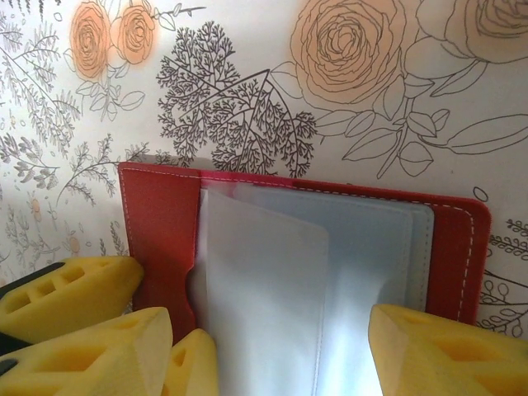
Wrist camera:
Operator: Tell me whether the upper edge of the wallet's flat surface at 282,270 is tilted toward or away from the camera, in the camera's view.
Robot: toward
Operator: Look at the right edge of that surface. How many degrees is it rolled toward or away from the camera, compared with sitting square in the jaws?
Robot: toward by 35°
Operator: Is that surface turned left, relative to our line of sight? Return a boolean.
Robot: true
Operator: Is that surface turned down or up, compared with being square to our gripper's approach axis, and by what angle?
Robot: up by 15°
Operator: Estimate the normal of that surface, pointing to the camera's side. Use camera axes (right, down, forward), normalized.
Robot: (-0.58, 0.15, -0.80)
